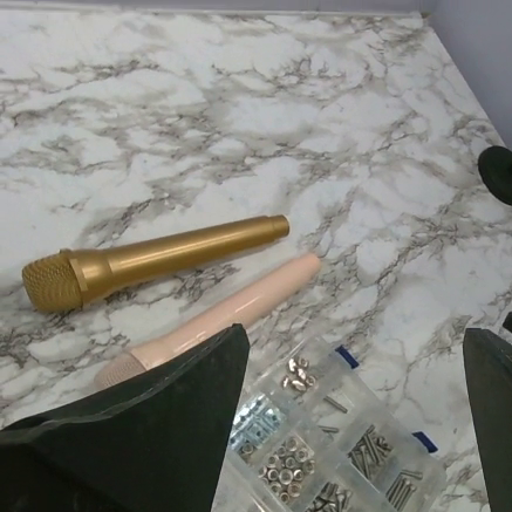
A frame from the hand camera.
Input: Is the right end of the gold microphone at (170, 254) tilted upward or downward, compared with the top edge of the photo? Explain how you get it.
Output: Ends: right (288, 222); left (27, 293)
Result: up
